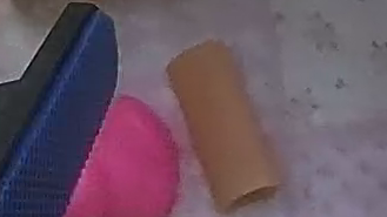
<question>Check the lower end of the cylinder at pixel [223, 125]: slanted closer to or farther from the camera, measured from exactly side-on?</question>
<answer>closer</answer>
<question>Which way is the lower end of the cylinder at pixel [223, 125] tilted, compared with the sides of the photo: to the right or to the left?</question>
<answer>right</answer>
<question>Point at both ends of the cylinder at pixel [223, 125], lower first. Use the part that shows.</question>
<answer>[253, 205] and [195, 44]</answer>
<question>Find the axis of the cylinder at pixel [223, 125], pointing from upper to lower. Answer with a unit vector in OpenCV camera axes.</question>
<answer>(0.28, 0.90, -0.32)</answer>
